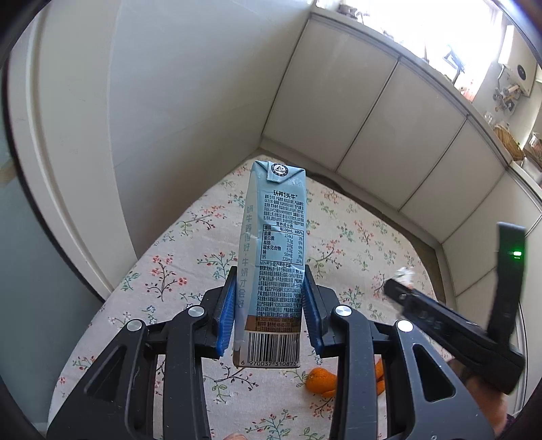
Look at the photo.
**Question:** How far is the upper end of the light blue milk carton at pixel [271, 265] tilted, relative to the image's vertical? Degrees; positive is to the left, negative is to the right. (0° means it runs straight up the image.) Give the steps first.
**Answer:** Ends: upper [277, 161]; lower [265, 368]
Result: -3

